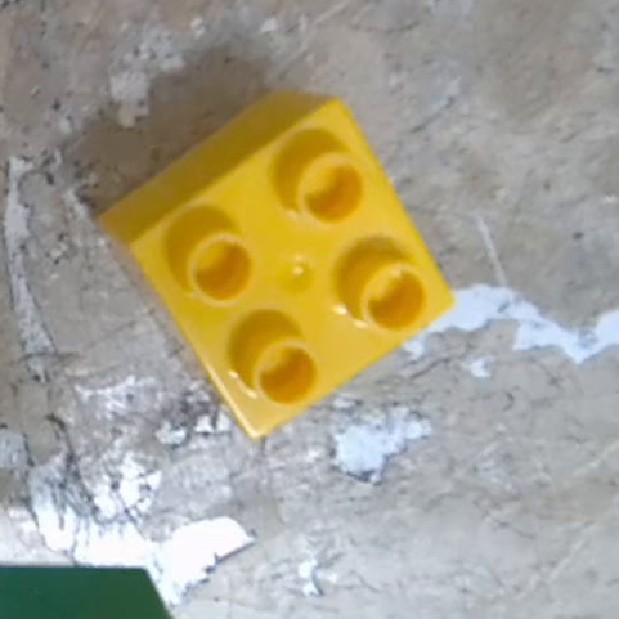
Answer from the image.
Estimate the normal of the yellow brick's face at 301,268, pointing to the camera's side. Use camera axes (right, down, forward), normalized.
x=0.42, y=0.24, z=-0.87
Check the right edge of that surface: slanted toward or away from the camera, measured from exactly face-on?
Away
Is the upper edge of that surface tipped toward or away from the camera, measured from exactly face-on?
Toward
